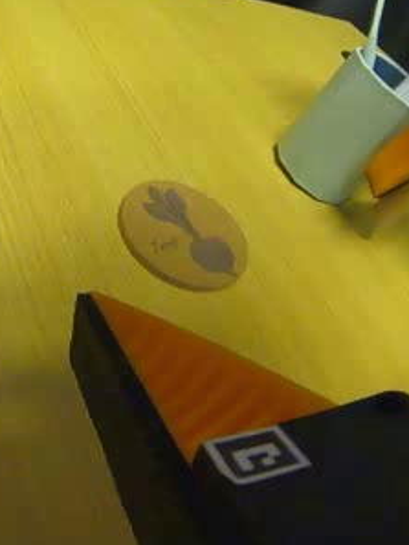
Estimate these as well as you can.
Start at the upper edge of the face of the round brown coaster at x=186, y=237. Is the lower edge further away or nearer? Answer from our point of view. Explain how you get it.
Normal (right, down, forward): [0.55, -0.52, -0.65]
Result: nearer
